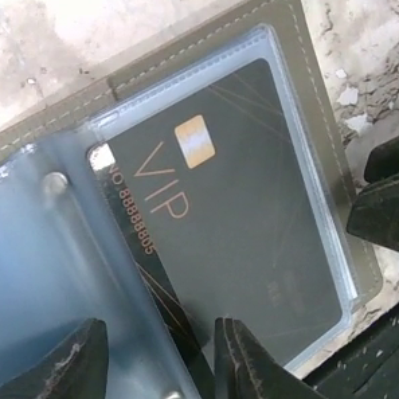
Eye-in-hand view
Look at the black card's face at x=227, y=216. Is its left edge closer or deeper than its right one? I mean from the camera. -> Closer.
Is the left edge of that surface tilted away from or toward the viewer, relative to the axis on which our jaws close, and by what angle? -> 32 degrees toward.
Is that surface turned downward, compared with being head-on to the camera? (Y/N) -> Y
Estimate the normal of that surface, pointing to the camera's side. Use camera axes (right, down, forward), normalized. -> x=0.55, y=0.13, z=-0.82
